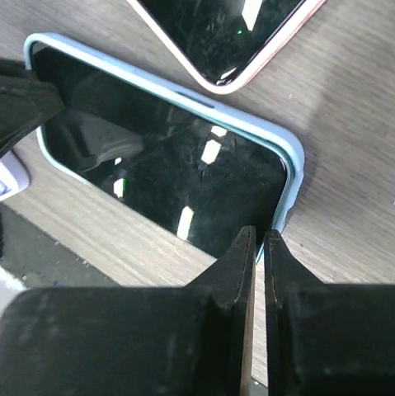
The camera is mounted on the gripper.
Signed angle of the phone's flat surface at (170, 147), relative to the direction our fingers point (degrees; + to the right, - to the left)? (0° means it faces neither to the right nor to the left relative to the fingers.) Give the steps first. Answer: Normal (right, down, forward): (-0.55, 0.48, -0.68)
Fingers: (0.14, -0.77, 0.63)
Result: -25
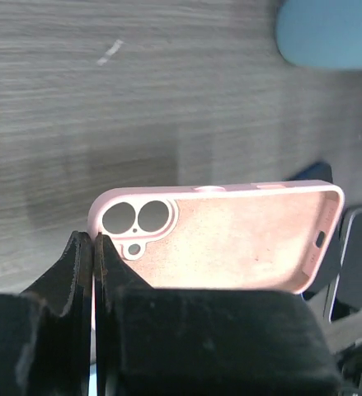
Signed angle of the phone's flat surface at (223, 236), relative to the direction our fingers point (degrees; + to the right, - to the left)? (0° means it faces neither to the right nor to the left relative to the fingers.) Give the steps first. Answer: Normal (right, down, forward): (0.47, 0.38, -0.80)
Fingers: (-0.17, -0.77, 0.62)
Result: 16
